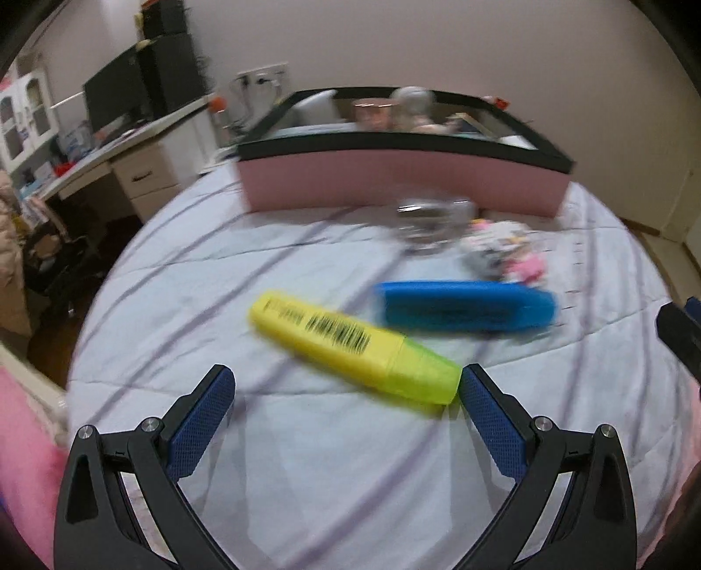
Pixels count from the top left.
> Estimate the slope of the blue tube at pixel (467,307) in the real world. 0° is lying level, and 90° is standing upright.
2 degrees
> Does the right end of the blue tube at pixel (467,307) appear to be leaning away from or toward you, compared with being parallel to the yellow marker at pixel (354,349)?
away
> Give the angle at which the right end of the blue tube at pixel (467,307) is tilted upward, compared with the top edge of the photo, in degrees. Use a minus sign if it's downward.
0
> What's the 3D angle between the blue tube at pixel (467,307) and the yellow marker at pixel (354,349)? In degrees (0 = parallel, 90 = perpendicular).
22 degrees
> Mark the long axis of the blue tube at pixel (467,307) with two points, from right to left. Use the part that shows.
(556,307) and (375,306)
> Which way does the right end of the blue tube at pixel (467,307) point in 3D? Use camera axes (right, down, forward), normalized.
x=0.99, y=0.02, z=-0.10
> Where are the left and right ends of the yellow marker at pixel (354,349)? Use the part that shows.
(252,304) and (458,387)
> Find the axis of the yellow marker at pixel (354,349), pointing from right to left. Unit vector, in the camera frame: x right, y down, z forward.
x=-0.89, y=-0.30, z=0.34
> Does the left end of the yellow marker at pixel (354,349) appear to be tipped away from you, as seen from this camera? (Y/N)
Y
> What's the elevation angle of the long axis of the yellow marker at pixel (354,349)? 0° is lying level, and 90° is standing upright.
2 degrees
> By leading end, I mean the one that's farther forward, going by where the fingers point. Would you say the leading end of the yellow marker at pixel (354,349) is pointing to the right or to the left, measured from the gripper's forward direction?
left
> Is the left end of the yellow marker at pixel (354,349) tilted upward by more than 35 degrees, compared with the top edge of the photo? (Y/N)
N
